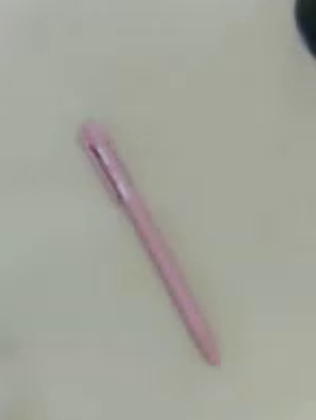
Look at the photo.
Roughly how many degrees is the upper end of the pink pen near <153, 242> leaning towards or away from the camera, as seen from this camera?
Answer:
Away from the camera by 4°
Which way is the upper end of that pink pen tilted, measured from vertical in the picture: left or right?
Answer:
Left
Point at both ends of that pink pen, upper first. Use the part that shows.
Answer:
<84, 123> and <217, 364>
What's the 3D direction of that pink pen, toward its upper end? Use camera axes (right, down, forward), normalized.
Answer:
(-0.48, -0.87, 0.11)
